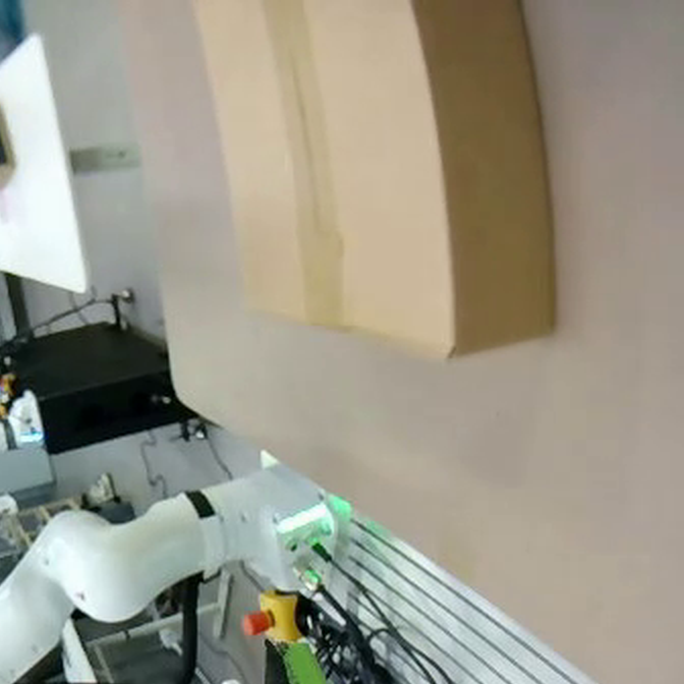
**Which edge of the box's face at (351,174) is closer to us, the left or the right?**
Right

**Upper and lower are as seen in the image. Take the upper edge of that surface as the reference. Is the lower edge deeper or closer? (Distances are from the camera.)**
Deeper

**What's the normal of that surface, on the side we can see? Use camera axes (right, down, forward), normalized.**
(-0.80, 0.19, -0.57)

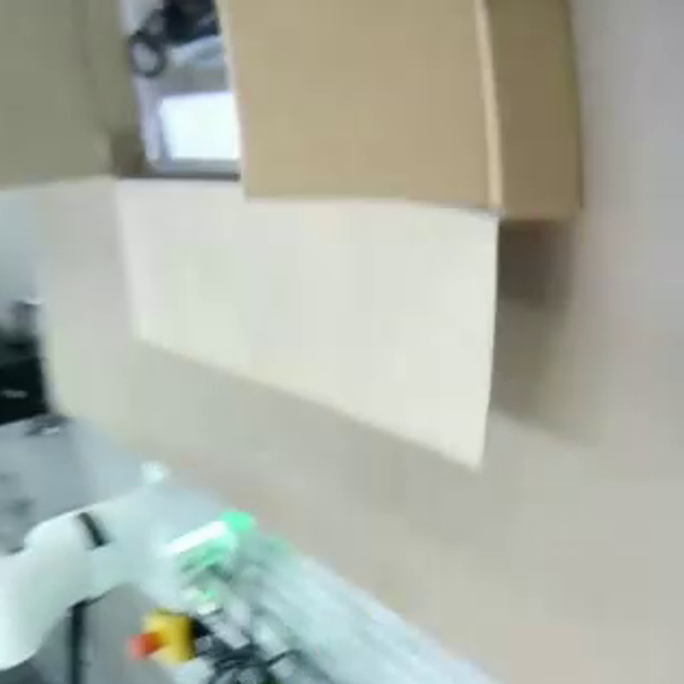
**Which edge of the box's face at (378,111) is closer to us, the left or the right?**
Right

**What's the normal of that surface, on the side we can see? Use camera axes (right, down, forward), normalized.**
(-0.35, 0.24, -0.91)

